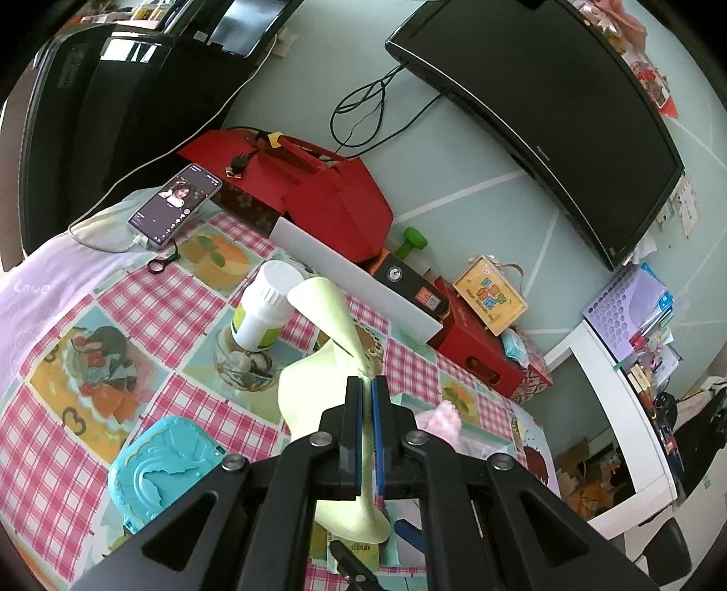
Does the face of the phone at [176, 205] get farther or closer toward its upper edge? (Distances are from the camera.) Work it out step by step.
Normal (right, down, forward): x=0.59, y=-0.36, z=-0.72
Result: Farther.
